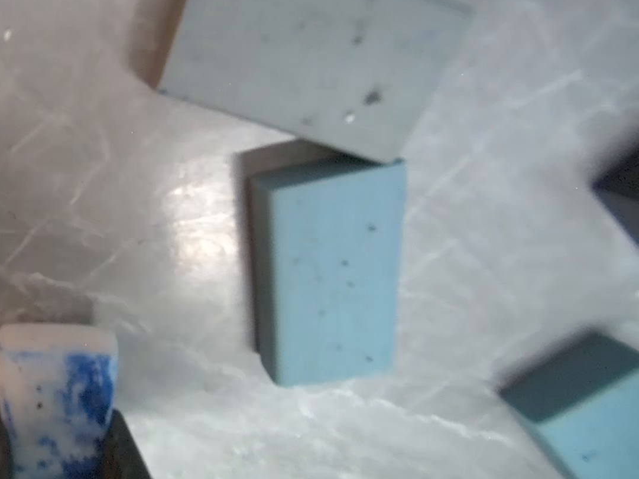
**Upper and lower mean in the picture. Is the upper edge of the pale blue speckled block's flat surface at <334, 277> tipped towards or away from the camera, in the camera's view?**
towards

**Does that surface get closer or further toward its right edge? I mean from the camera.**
further

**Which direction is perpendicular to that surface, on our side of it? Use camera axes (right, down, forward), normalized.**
[0.48, 0.41, -0.77]

